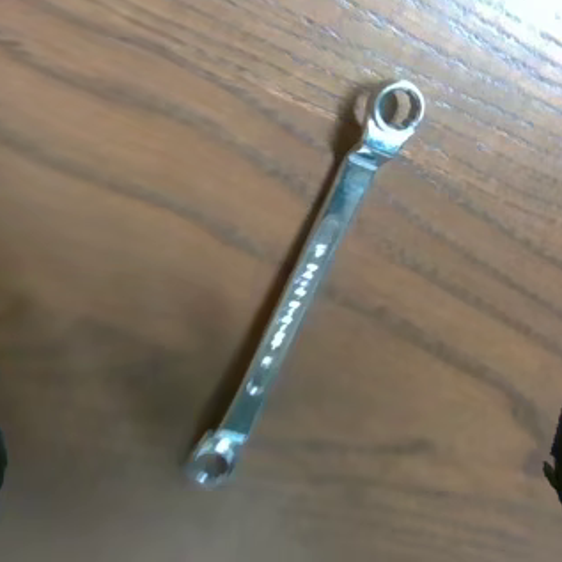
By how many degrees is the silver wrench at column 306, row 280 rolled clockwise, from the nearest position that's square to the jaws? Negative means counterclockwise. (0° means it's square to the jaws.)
23
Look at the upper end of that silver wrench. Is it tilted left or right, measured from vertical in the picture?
Right
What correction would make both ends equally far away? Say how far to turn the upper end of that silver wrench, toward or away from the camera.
Turn it 23° away from the camera
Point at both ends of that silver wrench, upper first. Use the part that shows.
column 403, row 80 and column 205, row 486
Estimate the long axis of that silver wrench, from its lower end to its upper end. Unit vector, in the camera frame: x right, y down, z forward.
(0.40, -0.84, -0.36)
